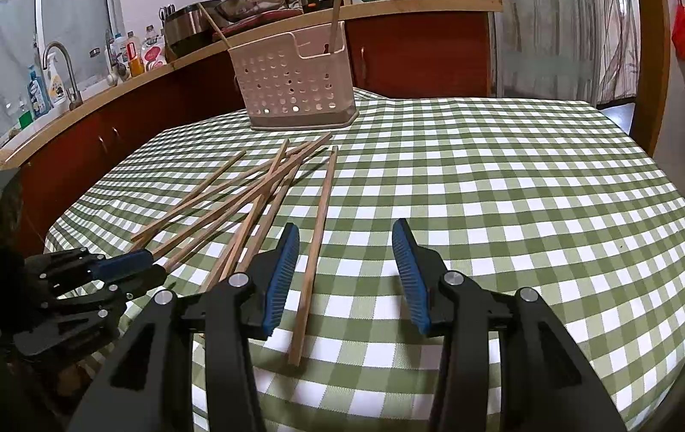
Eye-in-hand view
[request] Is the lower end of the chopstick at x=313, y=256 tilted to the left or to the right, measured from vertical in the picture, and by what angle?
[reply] 11 degrees to the left
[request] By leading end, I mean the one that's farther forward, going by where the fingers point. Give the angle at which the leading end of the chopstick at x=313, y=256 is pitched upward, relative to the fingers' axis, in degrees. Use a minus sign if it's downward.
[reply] 16
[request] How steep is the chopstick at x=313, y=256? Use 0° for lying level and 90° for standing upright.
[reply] 0 degrees
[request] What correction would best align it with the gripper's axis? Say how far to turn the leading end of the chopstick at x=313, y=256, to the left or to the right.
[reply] turn it 4 degrees to the left
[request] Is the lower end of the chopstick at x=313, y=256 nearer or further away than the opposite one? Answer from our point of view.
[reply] nearer
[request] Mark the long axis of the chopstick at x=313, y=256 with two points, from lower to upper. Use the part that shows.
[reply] x=293, y=365 and x=335, y=146
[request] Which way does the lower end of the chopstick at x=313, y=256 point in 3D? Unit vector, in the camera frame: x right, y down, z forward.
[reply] x=-0.07, y=0.67, z=-0.74
